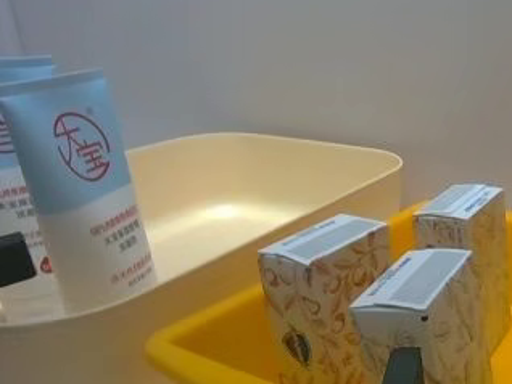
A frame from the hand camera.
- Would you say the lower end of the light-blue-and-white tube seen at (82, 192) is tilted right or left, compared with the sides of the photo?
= Right.
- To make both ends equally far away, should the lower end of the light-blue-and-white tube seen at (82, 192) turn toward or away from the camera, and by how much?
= Turn it toward the camera by 17 degrees.
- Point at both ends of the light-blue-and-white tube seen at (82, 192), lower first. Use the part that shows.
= (114, 302) and (49, 74)
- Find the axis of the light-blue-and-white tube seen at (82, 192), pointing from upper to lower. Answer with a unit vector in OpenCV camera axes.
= [0.13, 0.94, 0.31]
